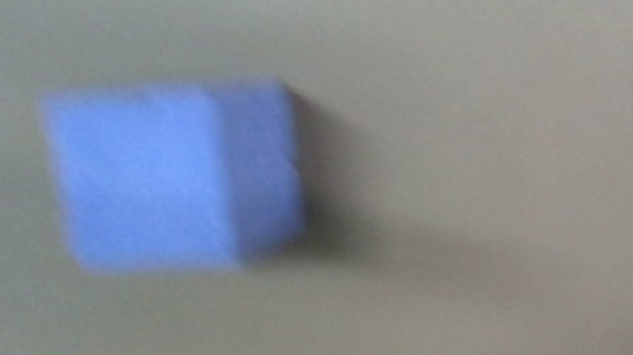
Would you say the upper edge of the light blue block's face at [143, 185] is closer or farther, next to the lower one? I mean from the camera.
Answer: Closer.
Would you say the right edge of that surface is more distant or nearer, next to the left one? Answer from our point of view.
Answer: Nearer.
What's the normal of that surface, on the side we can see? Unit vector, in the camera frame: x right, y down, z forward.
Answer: [-0.37, 0.17, -0.91]
